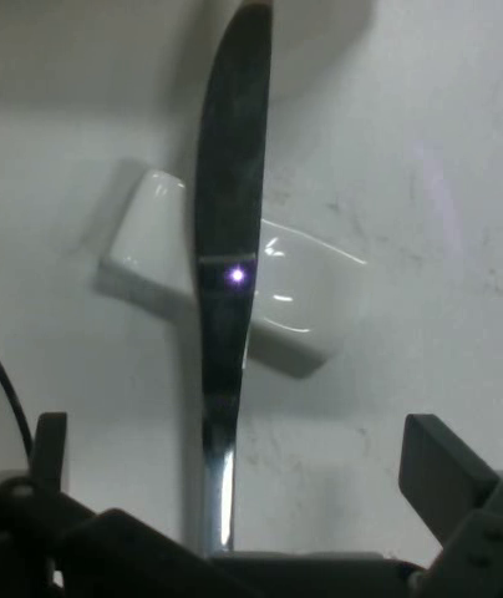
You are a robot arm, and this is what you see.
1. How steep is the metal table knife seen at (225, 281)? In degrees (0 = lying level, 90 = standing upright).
12°.
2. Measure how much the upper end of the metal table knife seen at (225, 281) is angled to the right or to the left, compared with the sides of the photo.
2° to the right.
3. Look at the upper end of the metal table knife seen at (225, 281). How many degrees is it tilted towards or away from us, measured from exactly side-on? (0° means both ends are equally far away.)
4° towards us.
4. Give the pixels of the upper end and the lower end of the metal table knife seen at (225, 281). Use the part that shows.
(237, 0) and (215, 554)
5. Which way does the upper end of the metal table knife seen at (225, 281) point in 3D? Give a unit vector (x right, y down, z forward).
(0.04, -1.00, -0.09)
